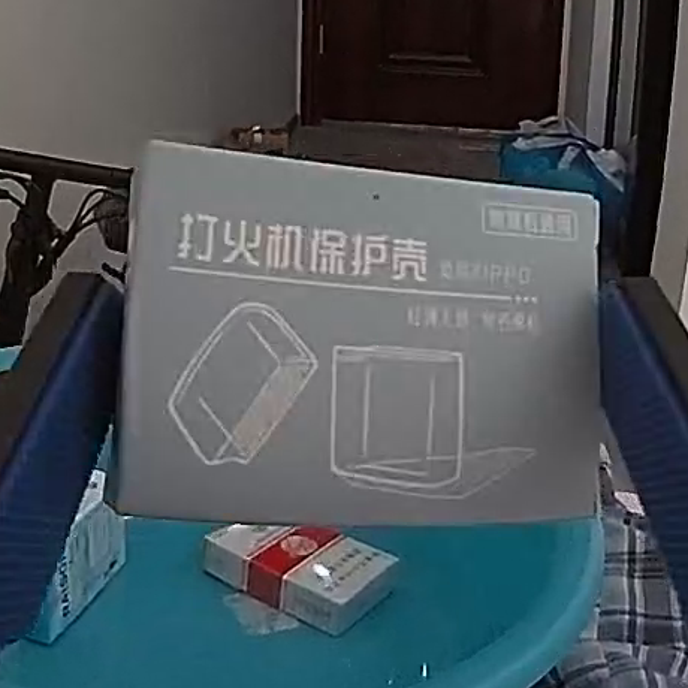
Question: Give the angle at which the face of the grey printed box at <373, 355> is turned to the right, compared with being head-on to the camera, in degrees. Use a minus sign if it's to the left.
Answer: 7

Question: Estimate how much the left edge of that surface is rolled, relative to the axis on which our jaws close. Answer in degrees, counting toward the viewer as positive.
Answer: 5

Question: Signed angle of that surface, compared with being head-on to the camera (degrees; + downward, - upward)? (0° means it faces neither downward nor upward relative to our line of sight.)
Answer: -8

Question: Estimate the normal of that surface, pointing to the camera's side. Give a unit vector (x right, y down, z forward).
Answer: x=0.09, y=-0.15, z=-0.98

